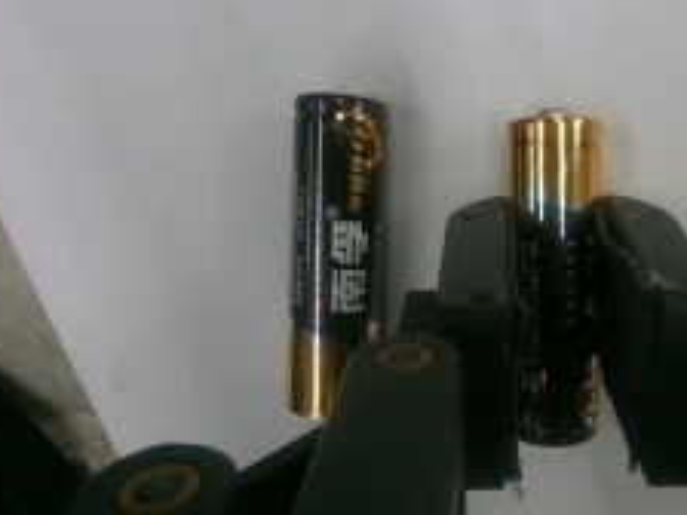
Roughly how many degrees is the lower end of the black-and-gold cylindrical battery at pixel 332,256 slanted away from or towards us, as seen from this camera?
Away by 8°.

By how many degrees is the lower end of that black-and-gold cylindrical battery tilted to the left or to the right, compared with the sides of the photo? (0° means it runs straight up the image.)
Left by 4°.

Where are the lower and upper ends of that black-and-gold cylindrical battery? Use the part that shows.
321,418 and 344,95

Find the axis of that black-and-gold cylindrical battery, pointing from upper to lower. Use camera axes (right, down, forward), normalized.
x=-0.07, y=0.99, z=0.13

